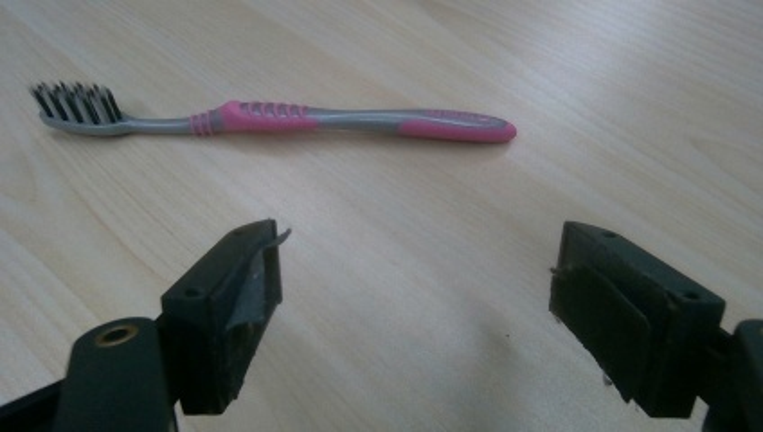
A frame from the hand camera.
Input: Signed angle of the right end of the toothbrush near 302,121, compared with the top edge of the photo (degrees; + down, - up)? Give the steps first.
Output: Ends: right 516,123; left 36,119
Result: 0
